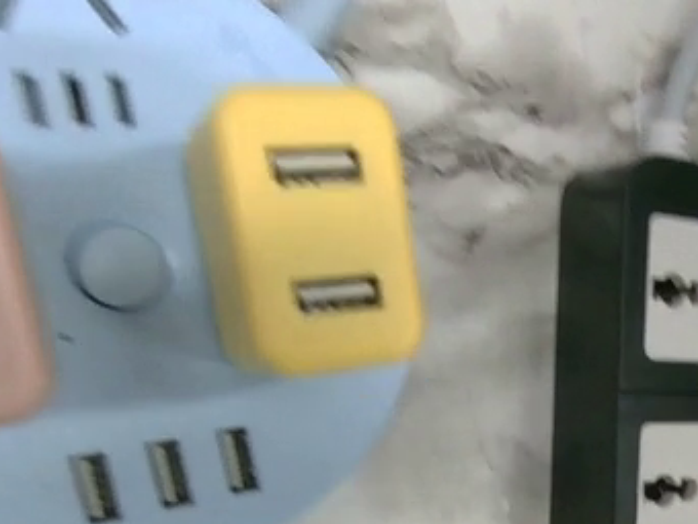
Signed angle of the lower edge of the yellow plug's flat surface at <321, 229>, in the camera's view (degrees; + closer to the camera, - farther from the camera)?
6
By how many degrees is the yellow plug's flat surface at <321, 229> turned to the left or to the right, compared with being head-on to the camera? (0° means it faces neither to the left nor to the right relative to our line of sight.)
12 degrees right
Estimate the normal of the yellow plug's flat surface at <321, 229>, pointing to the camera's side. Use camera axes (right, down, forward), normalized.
(0.24, -0.07, -0.97)
